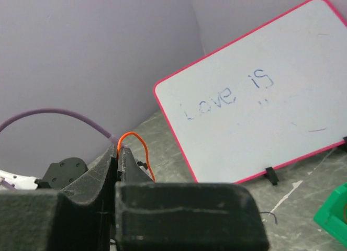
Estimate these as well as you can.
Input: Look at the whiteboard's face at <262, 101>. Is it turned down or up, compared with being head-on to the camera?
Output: up
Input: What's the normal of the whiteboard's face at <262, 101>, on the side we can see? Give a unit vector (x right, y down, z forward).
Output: [-0.17, -0.14, -0.98]
